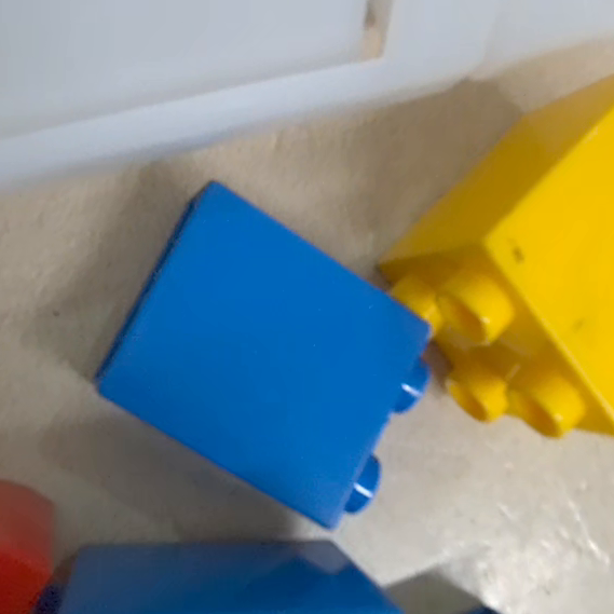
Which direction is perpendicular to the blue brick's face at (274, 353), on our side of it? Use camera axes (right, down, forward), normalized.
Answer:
(0.32, -0.02, -0.95)
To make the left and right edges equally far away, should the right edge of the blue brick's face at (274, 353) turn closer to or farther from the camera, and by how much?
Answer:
Turn it closer to the camera by 16 deg.
